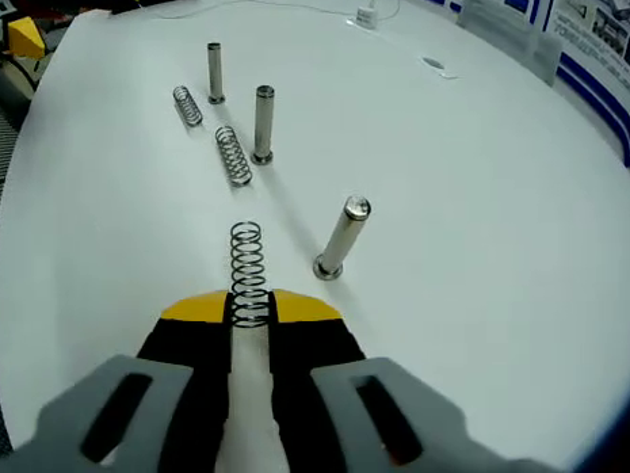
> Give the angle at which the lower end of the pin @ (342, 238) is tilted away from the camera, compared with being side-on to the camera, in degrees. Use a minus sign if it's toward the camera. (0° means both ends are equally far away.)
56
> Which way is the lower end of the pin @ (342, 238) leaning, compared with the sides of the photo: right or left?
Left.
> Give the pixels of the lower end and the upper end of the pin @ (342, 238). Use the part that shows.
(320, 278) and (363, 197)
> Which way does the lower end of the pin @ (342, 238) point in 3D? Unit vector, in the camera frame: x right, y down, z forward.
x=-0.20, y=0.52, z=0.83
